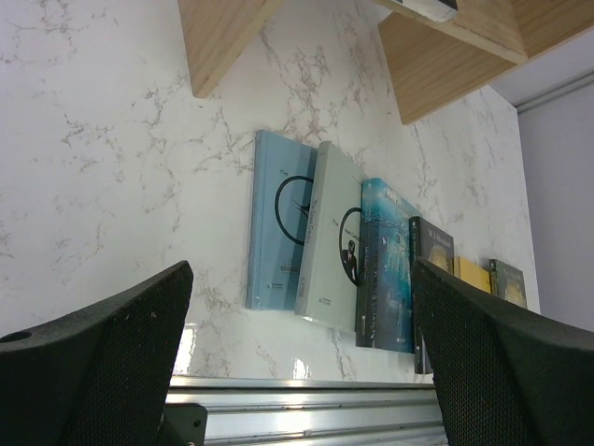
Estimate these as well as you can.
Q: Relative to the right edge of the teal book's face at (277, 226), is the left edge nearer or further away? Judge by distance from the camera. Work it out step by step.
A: Normal (right, down, forward): x=0.55, y=-0.21, z=-0.81
Result: Nearer.
